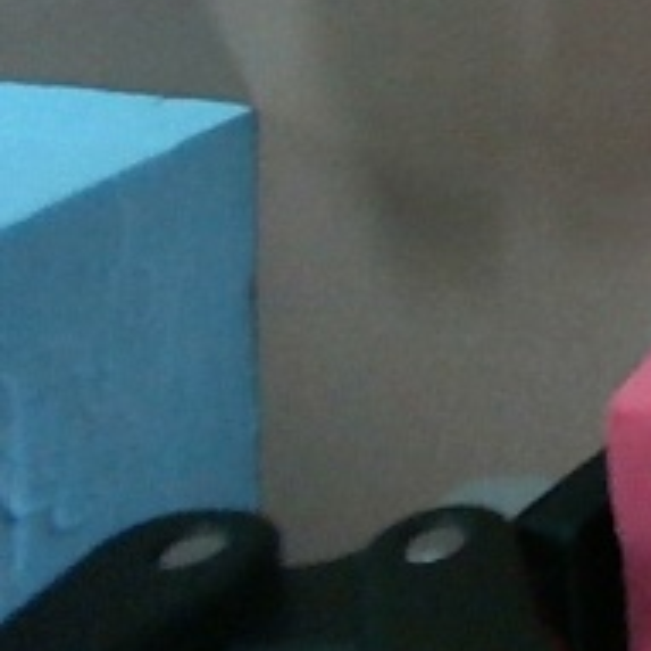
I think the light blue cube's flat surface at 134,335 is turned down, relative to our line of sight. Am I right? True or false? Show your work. Normal (right, down, forward): x=0.88, y=0.14, z=-0.45
Result: True
